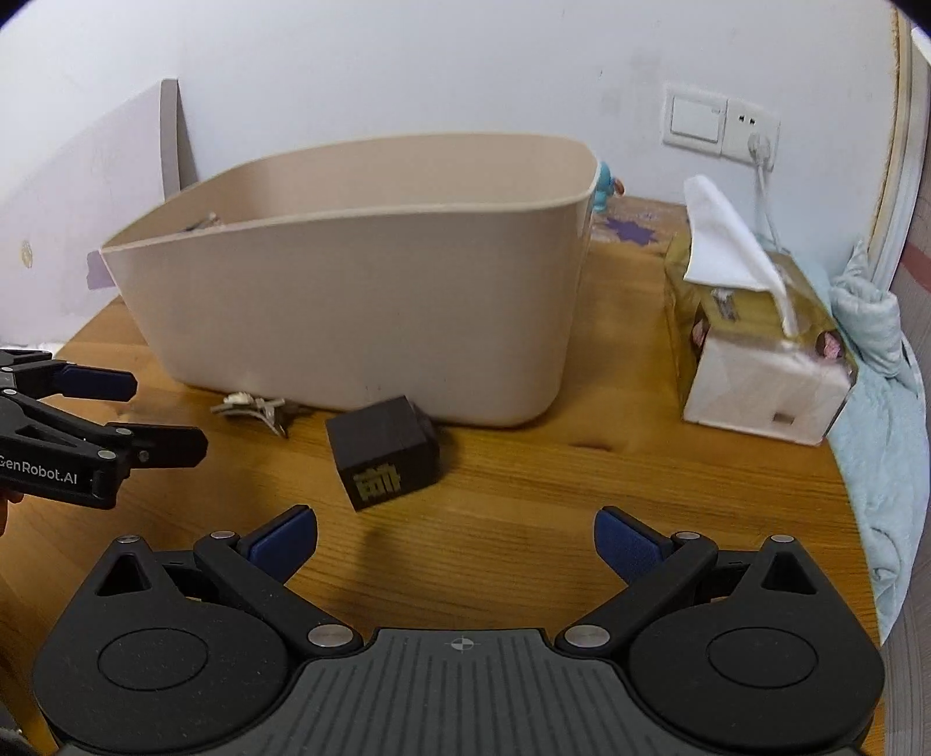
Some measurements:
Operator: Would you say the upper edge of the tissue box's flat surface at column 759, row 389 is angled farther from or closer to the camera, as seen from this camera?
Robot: Closer
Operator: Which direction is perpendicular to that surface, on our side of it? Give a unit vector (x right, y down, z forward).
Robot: [-0.28, 0.59, -0.75]
